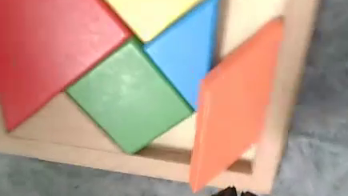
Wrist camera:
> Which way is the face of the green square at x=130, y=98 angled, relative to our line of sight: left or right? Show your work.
Normal (right, down, forward): (-0.28, 0.39, -0.88)
Result: left
